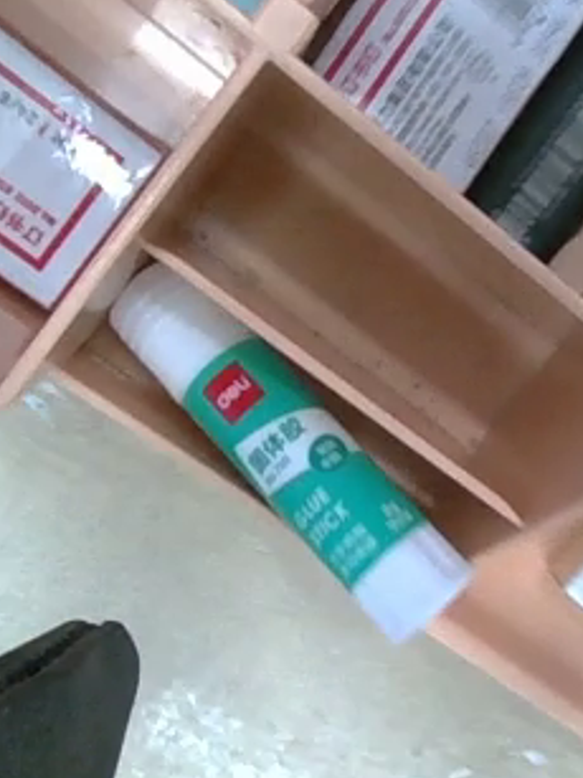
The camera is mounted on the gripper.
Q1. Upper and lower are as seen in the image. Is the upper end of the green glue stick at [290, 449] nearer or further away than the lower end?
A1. Further away.

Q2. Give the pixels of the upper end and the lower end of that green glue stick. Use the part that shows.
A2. [137, 275] and [436, 614]

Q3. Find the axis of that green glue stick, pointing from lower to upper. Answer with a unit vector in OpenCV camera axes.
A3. [-0.63, -0.71, 0.31]

